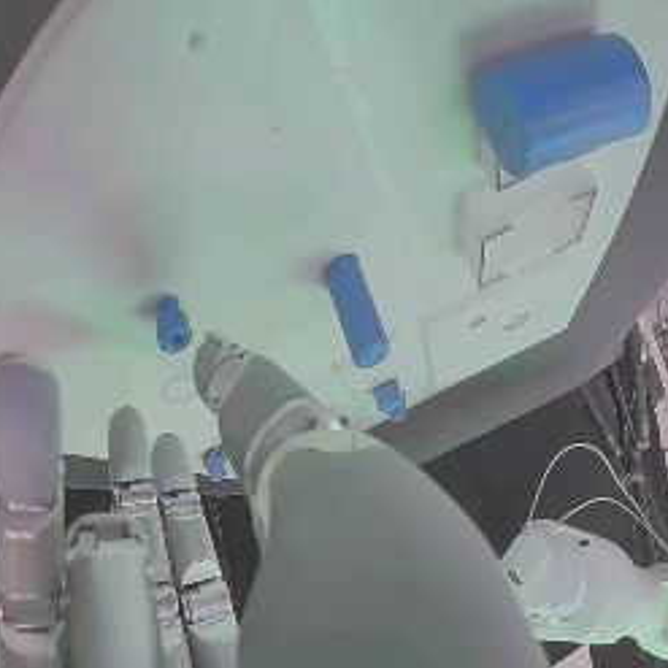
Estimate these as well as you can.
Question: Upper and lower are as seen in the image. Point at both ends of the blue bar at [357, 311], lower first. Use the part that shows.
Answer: [377, 365] and [335, 258]

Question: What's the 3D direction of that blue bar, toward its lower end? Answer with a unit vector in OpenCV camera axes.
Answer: x=0.34, y=0.79, z=-0.51

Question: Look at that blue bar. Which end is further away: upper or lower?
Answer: upper

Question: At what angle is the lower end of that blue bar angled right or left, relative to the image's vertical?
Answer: right by 21°

